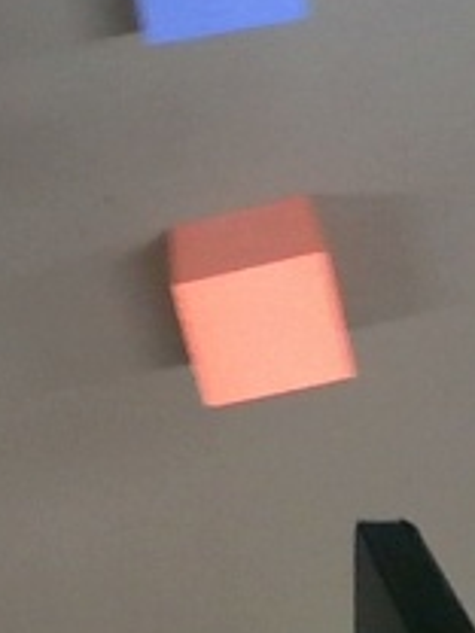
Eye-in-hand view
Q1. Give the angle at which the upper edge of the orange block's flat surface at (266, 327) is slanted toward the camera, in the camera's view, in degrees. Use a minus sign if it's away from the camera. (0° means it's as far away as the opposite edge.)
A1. 30

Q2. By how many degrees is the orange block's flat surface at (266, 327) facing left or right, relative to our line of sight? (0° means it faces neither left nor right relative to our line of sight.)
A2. 6° right

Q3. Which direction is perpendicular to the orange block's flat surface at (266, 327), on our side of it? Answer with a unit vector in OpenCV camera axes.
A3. x=0.07, y=0.49, z=-0.87

